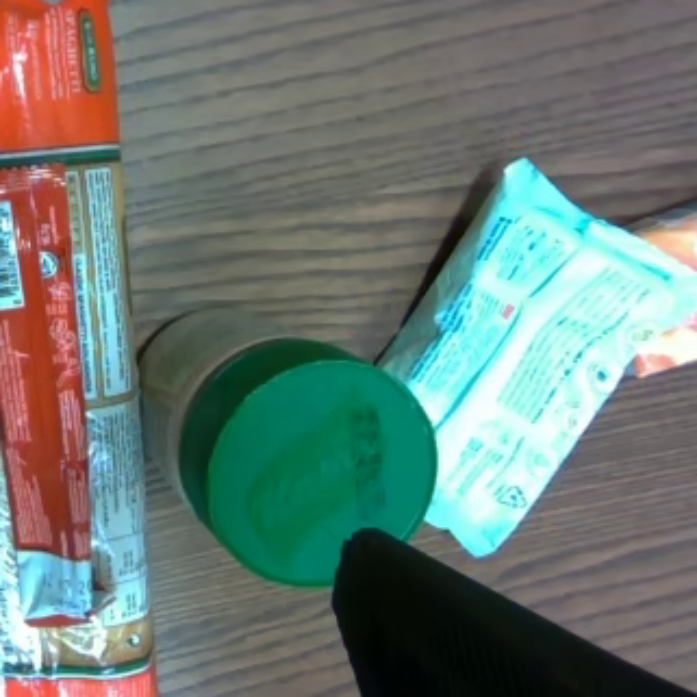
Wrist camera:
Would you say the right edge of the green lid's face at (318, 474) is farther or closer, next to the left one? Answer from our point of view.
Farther.
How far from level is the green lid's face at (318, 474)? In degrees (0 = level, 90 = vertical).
2 degrees.
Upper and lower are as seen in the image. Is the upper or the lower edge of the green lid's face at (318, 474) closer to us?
The upper edge.
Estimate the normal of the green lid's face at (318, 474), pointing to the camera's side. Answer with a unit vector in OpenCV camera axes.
(0.50, 0.18, -0.85)
